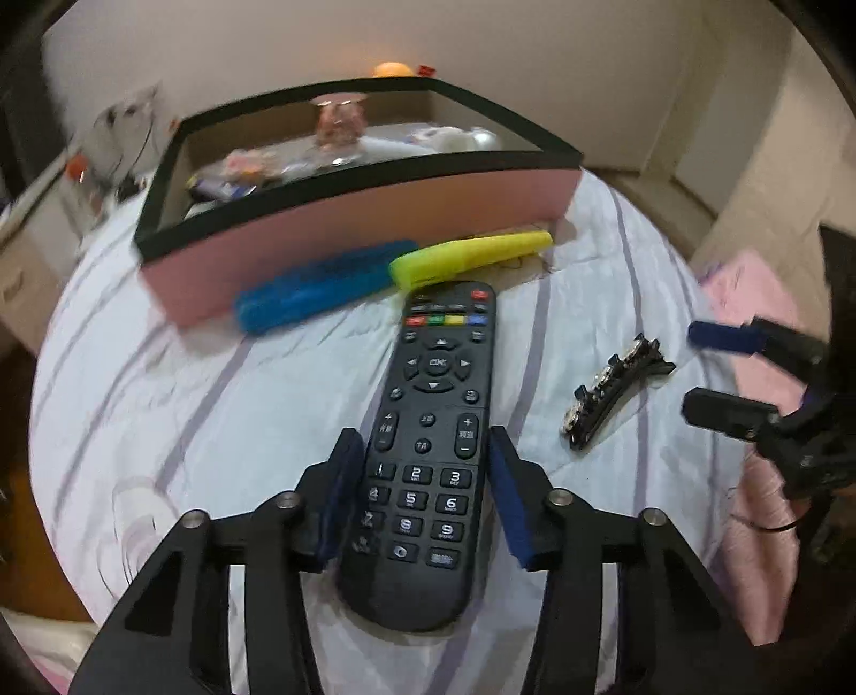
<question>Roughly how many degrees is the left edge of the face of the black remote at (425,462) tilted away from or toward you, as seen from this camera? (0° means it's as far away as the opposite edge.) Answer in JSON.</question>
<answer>{"direction": "away", "degrees": 6}</answer>
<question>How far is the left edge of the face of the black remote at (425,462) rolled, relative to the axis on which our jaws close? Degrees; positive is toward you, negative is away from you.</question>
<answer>-7</answer>
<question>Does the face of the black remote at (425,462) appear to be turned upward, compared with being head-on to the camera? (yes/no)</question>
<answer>yes</answer>
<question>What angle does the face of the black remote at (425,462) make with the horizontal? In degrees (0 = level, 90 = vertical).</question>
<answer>13°</answer>
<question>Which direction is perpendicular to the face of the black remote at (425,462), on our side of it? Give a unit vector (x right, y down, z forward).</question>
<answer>[-0.09, -0.61, -0.79]</answer>
